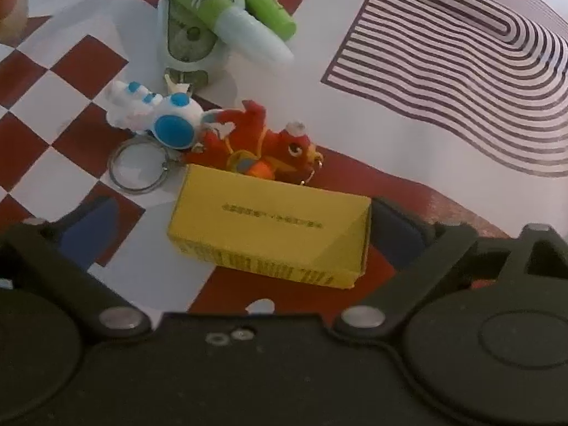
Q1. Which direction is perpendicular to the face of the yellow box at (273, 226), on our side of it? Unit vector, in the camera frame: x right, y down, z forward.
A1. [0.04, -0.28, -0.96]

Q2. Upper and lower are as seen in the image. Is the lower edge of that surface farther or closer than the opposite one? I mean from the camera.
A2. closer

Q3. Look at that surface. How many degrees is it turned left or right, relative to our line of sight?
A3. right by 1°

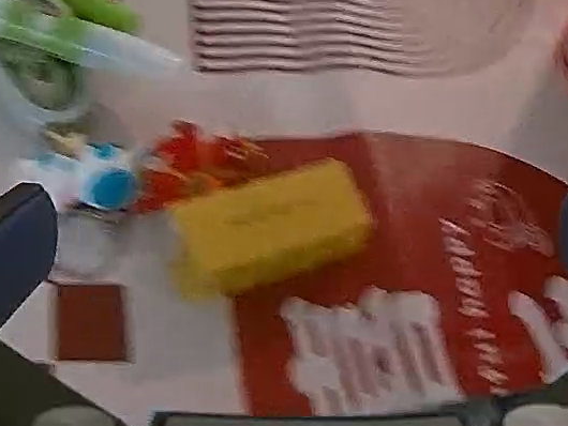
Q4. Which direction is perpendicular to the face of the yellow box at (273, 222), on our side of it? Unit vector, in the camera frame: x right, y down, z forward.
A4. [0.22, -0.40, -0.89]

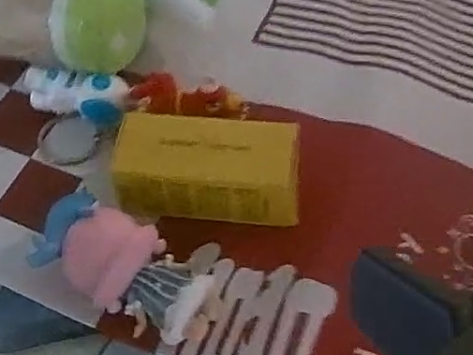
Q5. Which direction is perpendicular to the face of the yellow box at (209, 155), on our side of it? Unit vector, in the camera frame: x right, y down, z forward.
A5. [-0.05, -0.51, -0.86]

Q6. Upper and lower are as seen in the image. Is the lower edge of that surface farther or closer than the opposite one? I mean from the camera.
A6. closer

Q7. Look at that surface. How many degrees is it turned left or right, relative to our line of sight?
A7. left by 6°

